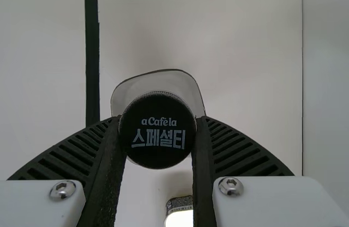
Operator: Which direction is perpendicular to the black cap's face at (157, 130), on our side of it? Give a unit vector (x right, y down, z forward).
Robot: x=0.00, y=0.13, z=-0.99
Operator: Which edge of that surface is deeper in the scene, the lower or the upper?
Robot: lower
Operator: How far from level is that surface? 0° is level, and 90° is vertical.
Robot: 7°
